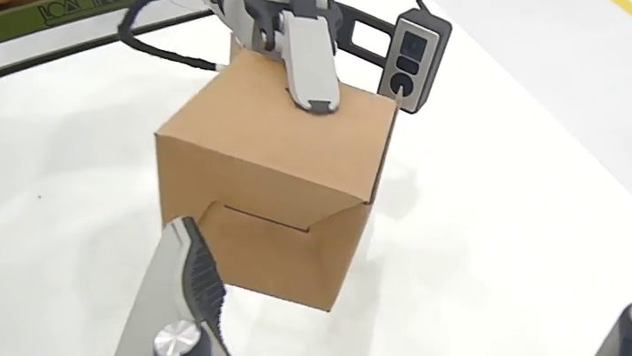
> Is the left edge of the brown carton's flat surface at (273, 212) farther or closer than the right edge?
farther
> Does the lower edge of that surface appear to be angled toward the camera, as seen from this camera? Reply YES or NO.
NO
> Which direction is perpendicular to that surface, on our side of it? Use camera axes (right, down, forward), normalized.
[-0.25, 0.53, -0.81]
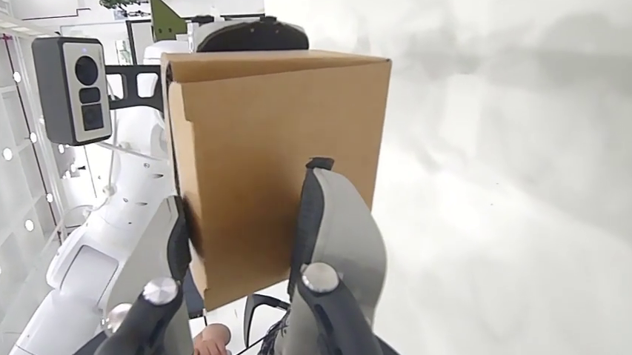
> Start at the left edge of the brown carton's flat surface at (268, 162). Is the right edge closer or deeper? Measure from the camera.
deeper
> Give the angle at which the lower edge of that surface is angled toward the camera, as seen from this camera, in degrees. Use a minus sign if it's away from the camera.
-17
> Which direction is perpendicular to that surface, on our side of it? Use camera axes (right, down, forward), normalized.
[0.56, 0.30, -0.77]
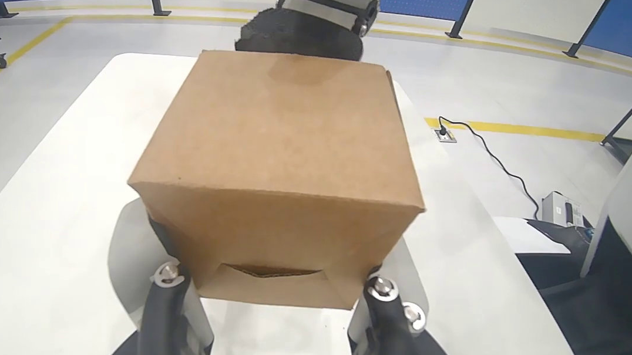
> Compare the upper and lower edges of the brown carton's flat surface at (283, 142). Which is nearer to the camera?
the lower edge
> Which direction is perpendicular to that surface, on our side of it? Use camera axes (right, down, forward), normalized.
[0.11, -0.71, -0.69]
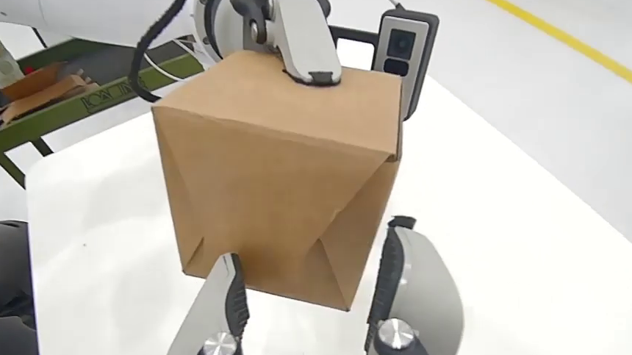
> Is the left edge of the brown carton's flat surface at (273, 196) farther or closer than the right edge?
farther
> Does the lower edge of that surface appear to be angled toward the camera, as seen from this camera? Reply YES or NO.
NO
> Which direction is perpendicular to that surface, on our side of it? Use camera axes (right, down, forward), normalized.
[-0.17, 0.40, -0.90]
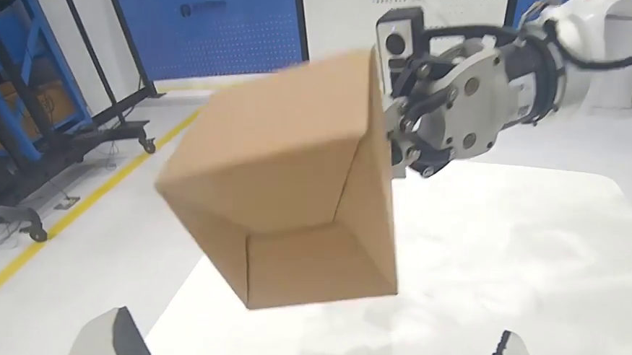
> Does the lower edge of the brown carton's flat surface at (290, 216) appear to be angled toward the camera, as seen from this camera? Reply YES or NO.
NO
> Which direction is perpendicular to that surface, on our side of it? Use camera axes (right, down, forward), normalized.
[-0.10, 0.57, -0.81]
